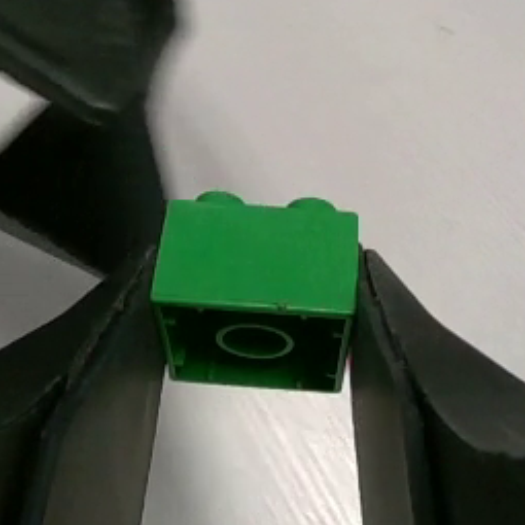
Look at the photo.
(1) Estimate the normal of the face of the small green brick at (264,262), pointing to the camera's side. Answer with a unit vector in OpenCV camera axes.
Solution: [-0.03, -0.55, -0.83]
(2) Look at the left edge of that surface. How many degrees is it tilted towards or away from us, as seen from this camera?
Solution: 2° away from us
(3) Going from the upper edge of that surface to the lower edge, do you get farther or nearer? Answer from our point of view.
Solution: Nearer
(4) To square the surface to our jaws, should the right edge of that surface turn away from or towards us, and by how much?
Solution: 0°
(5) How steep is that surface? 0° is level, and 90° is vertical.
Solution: 8°
